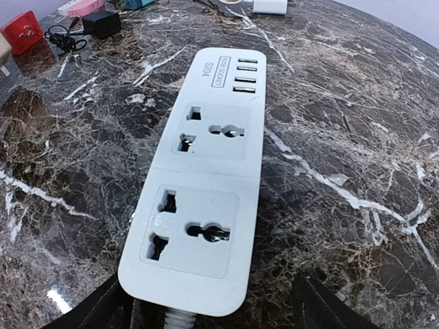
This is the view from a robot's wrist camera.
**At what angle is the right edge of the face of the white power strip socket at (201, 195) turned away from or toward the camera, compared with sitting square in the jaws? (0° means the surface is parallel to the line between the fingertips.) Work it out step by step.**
Normal (right, down, forward): (-0.04, -0.54, -0.84)
Line between the fingertips: (1.00, -0.01, 0.02)
Result: 3° toward the camera

